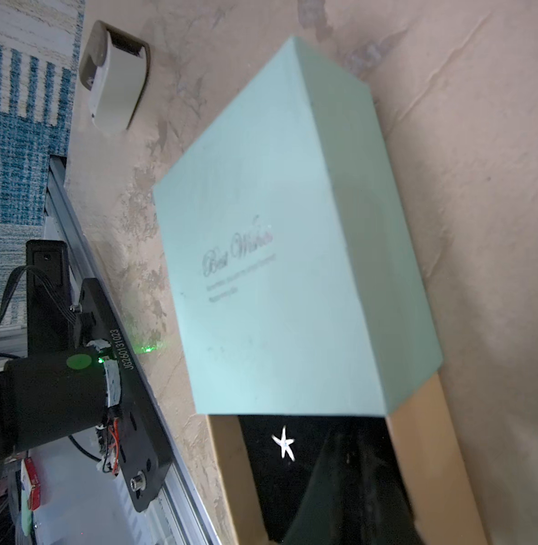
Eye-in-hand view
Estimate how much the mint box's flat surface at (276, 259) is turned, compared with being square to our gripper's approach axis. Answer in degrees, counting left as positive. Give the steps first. Normal (right, down, forward): (-0.76, 0.04, -0.65)
Fingers: (0.24, -0.45, 0.86)
Result: 36
